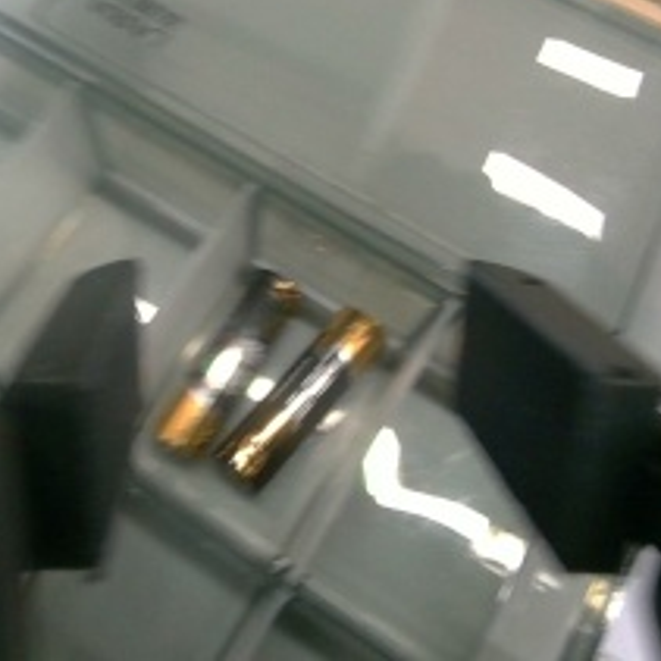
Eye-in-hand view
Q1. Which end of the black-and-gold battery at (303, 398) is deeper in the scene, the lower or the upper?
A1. upper

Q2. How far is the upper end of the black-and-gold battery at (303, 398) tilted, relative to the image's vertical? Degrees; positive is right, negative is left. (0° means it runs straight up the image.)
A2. 39

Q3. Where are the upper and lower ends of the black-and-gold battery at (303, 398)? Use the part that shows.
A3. (369, 316) and (235, 482)

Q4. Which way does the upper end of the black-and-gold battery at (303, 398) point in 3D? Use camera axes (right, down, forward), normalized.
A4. [0.60, -0.75, 0.28]

